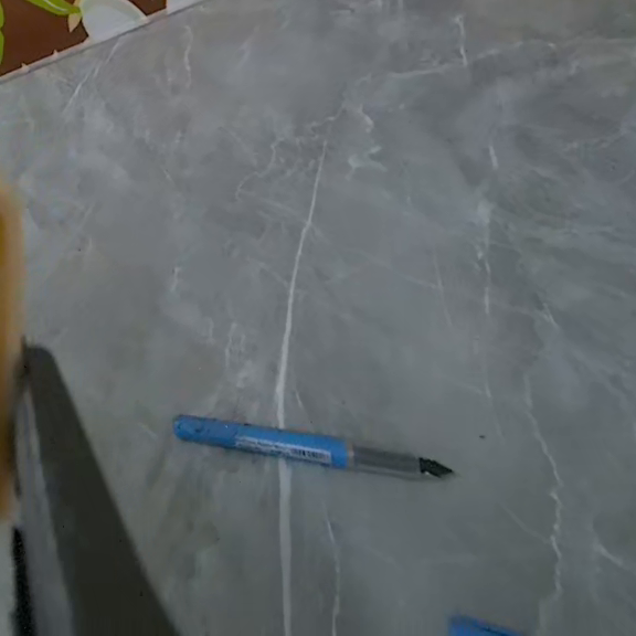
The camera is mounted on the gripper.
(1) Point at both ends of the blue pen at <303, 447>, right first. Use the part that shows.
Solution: <452, 472> and <173, 425>
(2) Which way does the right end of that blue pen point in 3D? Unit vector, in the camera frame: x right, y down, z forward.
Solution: (1.00, 0.01, 0.06)
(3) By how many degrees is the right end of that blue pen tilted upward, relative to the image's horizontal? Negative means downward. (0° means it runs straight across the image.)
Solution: -10
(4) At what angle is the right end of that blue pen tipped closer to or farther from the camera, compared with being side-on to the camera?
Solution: Farther from the camera by 2 degrees
